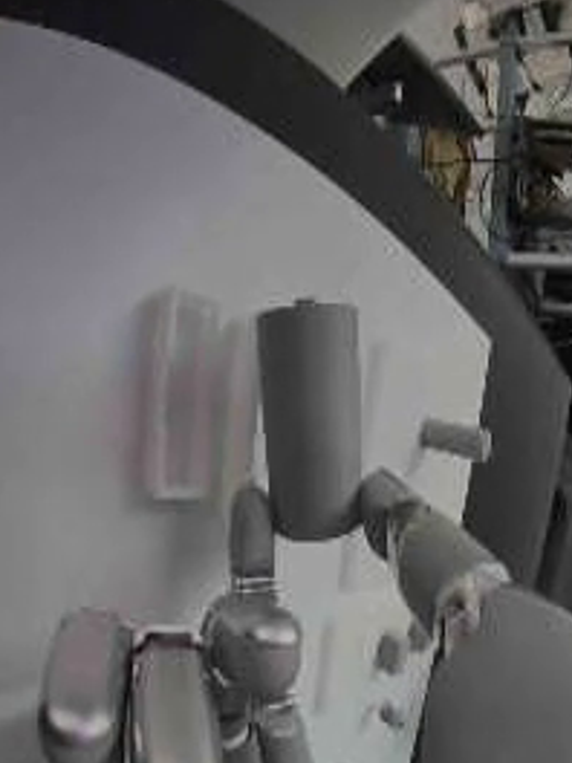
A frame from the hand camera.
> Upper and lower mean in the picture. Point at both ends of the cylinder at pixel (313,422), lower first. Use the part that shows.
(317,539) and (309,301)
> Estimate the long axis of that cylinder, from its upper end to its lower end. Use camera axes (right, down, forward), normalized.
x=0.06, y=1.00, z=0.04
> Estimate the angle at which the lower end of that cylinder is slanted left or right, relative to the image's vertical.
2° right
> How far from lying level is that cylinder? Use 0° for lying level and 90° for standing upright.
1°
